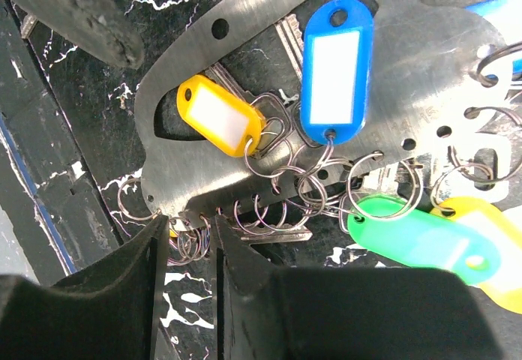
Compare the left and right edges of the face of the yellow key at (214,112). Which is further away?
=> left
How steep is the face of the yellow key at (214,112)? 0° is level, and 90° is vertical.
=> 18 degrees
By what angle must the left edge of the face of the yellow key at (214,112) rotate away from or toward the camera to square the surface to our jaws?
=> turn it 29 degrees toward the camera
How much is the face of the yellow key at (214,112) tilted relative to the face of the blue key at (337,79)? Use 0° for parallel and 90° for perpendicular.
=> 9 degrees
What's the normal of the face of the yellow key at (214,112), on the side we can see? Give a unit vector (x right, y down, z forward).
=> (-0.31, 0.00, -0.95)
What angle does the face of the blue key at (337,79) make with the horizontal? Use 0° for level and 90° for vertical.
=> 9 degrees
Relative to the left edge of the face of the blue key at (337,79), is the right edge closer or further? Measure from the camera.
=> closer
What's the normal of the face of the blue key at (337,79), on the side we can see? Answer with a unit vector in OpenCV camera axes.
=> (-0.34, 0.15, -0.93)
